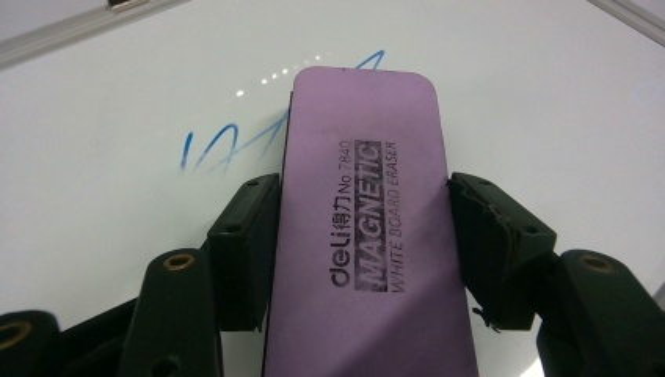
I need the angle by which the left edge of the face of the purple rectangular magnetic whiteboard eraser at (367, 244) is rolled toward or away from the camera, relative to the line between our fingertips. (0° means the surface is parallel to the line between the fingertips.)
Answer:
toward by 3°
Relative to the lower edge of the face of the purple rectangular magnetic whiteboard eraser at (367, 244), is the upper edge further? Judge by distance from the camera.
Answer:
yep
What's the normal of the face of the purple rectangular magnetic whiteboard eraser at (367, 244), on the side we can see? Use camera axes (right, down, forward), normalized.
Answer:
x=0.06, y=-0.44, z=-0.89
